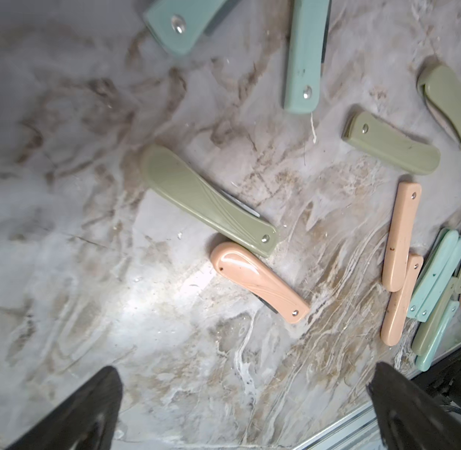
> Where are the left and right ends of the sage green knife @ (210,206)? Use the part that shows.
(140,158) and (273,250)
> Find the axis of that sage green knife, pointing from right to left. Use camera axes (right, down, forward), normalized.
[-0.75, -0.47, -0.47]
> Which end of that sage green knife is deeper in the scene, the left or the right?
Right
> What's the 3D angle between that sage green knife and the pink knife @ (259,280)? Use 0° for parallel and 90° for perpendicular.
6 deg
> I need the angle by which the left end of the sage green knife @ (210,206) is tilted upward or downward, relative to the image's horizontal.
35 deg up
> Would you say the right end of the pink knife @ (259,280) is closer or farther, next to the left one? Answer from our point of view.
Farther
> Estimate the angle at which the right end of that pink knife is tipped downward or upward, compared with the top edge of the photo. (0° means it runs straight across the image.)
37 deg down
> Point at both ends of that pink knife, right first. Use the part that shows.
(306,316) and (215,246)
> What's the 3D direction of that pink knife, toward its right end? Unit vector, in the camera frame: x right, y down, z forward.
[0.70, 0.56, 0.45]
